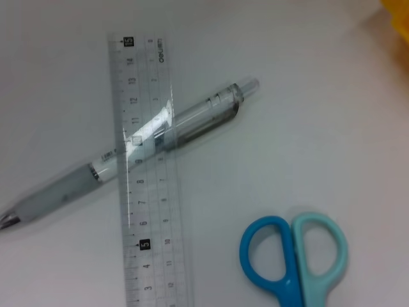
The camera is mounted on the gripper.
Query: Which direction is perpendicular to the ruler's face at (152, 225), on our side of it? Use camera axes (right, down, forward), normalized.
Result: x=0.09, y=-0.19, z=-0.98
